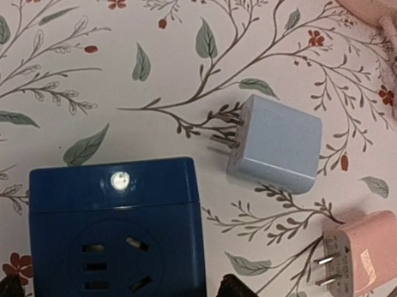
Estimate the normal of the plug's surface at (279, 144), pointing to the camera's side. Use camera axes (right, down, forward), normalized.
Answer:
(0.18, -0.22, -0.96)
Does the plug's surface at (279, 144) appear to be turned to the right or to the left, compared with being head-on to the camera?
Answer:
Right.
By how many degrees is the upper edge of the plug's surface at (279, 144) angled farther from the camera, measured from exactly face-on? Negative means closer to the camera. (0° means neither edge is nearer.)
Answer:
15
